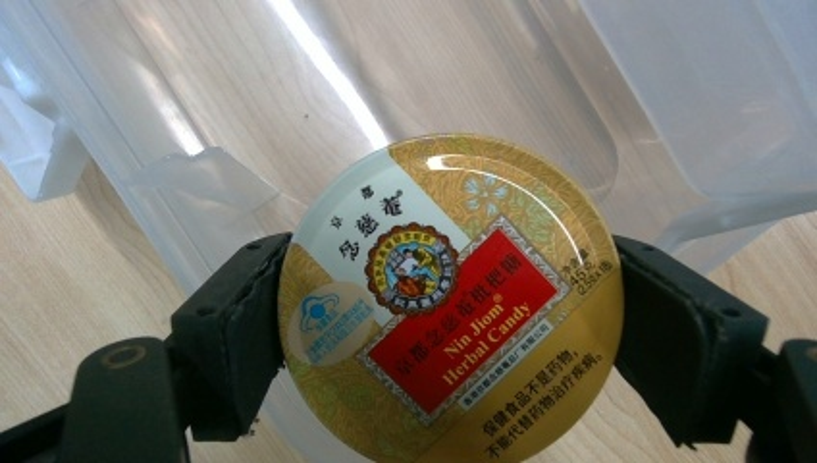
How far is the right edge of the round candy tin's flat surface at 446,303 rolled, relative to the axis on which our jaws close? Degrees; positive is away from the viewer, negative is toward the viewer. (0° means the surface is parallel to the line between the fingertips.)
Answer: -1
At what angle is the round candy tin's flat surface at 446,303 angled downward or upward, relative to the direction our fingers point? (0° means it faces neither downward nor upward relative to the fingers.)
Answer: upward by 14 deg
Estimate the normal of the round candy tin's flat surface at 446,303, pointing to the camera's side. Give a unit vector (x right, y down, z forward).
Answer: (-0.01, 0.07, -1.00)
